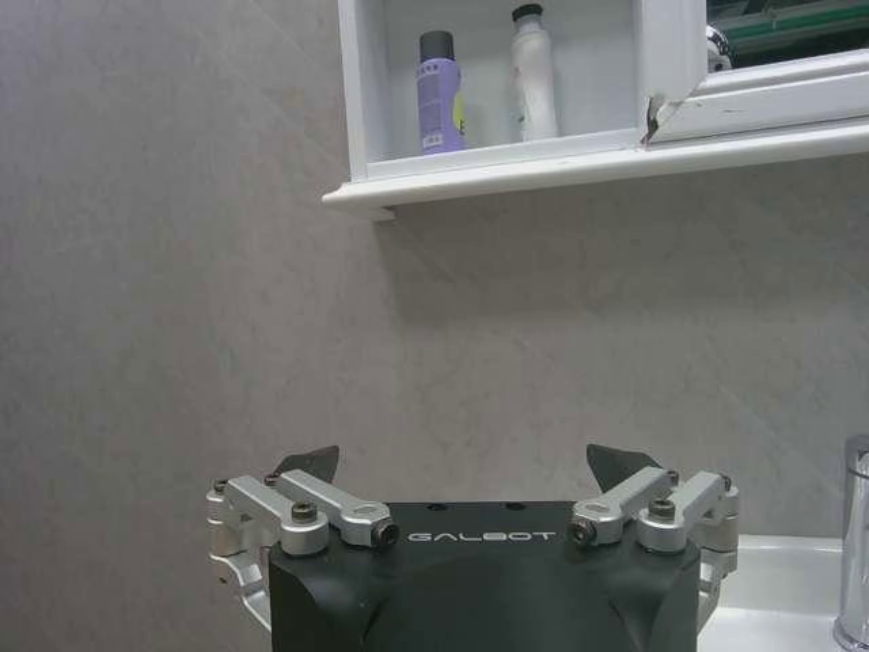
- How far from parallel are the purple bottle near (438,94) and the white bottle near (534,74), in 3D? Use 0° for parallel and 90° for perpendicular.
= 4 degrees
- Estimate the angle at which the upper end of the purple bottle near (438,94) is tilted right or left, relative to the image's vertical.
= 2 degrees left
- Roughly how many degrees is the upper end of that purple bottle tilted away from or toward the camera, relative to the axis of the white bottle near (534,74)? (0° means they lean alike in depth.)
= 1 degree away from the camera
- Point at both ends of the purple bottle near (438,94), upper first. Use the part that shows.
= (435,31) and (440,153)
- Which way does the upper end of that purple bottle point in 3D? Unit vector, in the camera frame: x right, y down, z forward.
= (-0.04, -1.00, -0.01)
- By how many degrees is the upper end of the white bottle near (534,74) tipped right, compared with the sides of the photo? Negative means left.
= -6
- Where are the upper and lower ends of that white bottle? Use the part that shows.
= (527,4) and (541,138)
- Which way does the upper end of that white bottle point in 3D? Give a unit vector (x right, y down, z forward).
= (-0.11, -0.99, -0.02)
